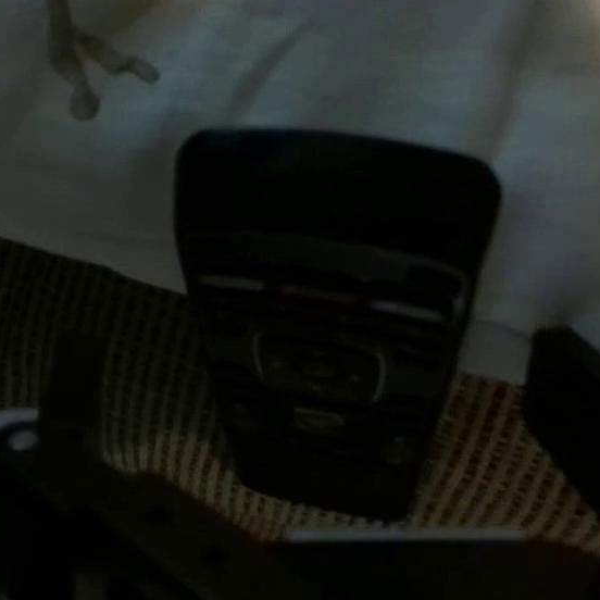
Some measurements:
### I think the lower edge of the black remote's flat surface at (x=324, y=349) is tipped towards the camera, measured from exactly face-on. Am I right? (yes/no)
no

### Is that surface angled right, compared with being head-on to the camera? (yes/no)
no

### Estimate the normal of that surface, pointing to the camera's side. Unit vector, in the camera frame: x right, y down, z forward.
x=-0.15, y=0.82, z=-0.55

